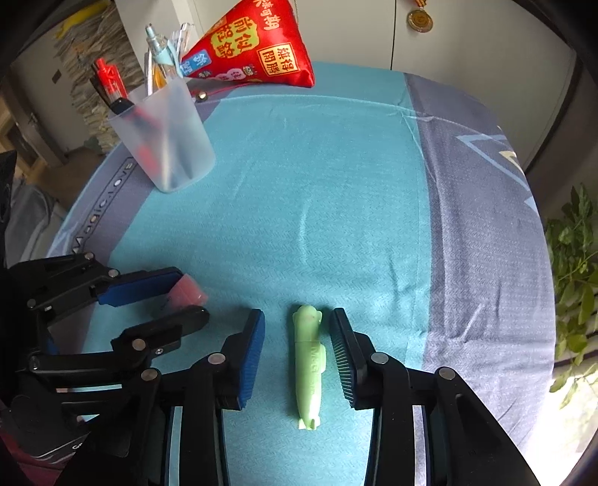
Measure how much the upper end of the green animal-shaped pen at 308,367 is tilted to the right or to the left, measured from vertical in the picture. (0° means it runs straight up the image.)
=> 1° left
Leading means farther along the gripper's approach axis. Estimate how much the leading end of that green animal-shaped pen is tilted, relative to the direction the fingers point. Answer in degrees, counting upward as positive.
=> 51
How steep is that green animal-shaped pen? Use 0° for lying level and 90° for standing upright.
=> 2°
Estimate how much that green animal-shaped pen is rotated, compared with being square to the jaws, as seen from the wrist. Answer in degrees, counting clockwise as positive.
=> -2
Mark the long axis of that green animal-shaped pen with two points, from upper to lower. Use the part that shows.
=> 306,305 and 309,429
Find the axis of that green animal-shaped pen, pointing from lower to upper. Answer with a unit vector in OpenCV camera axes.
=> [-0.02, -0.89, 0.45]
